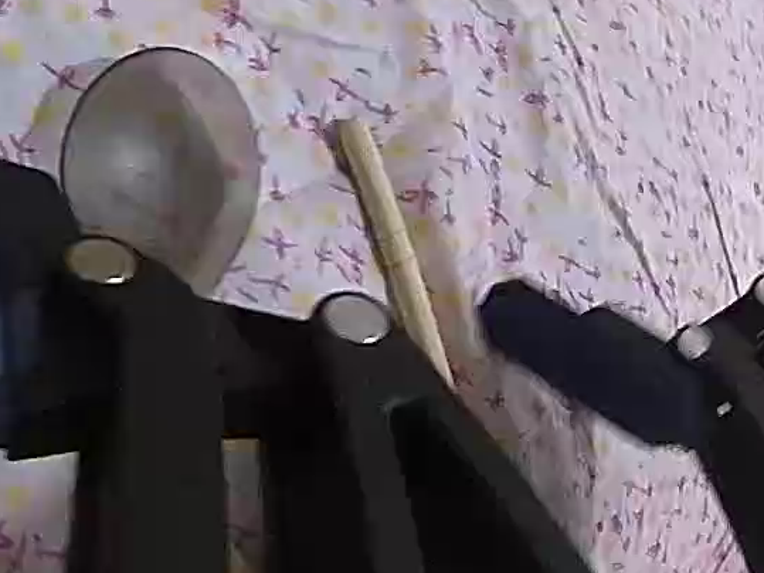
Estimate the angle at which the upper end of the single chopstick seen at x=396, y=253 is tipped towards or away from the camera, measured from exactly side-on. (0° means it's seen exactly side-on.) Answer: 6 degrees towards the camera.
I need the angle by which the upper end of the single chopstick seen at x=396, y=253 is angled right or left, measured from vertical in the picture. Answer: 20 degrees left.
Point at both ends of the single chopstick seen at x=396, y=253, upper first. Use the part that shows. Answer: x=343, y=119 and x=441, y=389
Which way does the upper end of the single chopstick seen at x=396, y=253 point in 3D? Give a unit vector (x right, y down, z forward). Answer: [-0.40, -0.91, -0.12]
